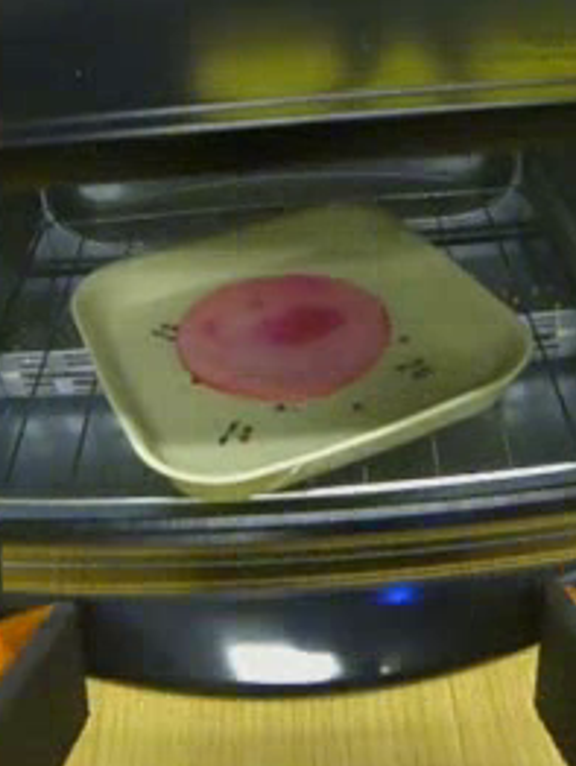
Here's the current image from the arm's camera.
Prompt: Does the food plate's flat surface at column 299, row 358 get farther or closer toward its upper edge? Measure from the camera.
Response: farther

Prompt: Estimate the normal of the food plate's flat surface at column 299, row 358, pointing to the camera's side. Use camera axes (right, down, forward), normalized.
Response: (-0.09, -0.66, -0.75)

